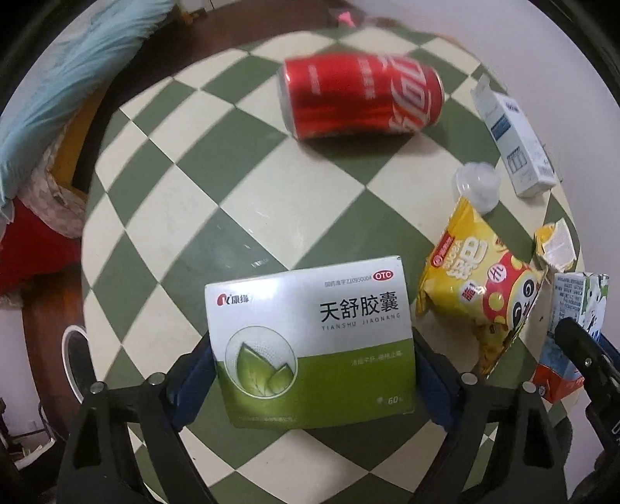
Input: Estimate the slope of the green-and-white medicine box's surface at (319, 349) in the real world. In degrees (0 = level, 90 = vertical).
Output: 2 degrees
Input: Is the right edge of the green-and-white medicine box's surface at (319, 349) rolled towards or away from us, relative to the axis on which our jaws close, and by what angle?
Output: 4 degrees towards us
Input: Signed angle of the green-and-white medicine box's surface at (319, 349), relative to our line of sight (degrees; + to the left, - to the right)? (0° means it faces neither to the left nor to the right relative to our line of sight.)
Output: 1
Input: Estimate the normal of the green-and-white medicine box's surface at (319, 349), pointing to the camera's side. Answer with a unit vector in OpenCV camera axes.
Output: (-0.06, -0.20, -0.98)
